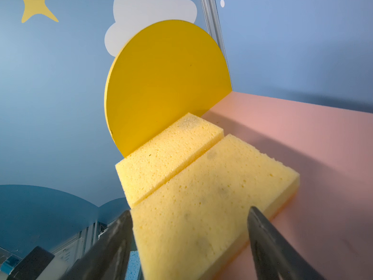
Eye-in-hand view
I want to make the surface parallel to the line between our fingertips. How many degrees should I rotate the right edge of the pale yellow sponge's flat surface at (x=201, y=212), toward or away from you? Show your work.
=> Normal (right, down, forward): (-0.33, -0.73, -0.59)
Line between the fingertips: (1.00, 0.00, 0.01)
Result: Turn it away from me by 20°
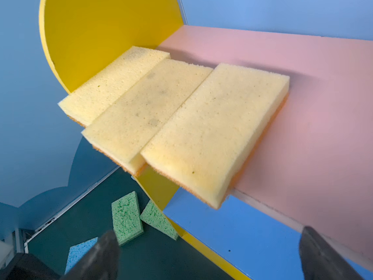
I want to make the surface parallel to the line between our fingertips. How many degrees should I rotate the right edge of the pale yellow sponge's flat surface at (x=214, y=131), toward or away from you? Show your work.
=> Normal (right, down, forward): (-0.27, -0.62, -0.73)
Line between the fingertips: (1.00, 0.00, -0.07)
Result: Turn it away from me by 13°
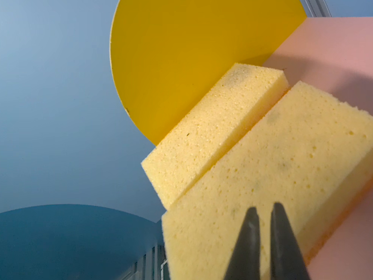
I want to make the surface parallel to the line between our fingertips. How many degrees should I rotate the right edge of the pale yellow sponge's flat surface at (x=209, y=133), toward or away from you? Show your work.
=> Normal (right, down, forward): (-0.65, -0.59, -0.48)
Line between the fingertips: (0.96, 0.03, -0.26)
Result: Turn it away from me by 31°
